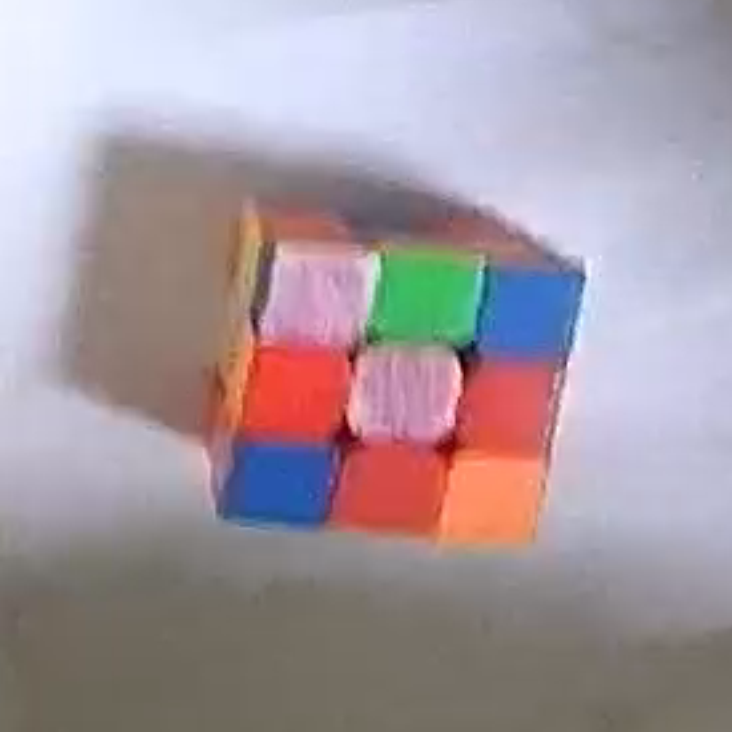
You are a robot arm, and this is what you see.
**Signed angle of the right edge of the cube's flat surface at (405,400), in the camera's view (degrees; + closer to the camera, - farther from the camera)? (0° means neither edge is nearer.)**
-10

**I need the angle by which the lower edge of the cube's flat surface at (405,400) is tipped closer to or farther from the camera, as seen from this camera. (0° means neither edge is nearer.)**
15 degrees farther from the camera

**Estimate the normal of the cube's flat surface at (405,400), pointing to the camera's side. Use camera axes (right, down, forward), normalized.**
(0.15, 0.23, -0.96)

